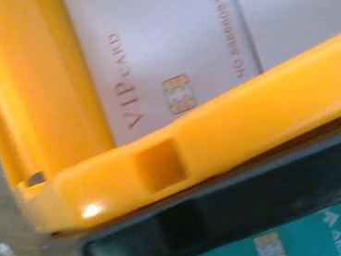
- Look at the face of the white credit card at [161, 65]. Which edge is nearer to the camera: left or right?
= The right edge.
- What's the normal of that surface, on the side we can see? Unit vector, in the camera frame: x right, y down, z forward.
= x=-0.26, y=-0.02, z=-0.97
